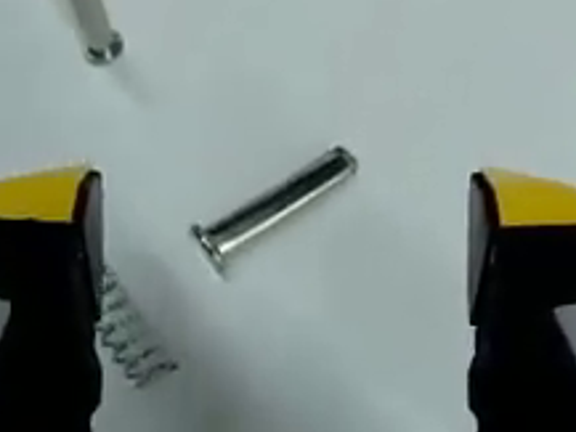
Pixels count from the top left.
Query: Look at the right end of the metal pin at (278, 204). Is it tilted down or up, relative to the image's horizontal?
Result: Up.
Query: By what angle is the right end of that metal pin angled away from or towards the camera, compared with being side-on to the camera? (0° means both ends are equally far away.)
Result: Away from the camera by 8 degrees.
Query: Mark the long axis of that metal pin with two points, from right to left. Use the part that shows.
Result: (353, 155) and (201, 249)
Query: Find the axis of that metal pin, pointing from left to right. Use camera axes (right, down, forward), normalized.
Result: [0.83, -0.55, 0.14]
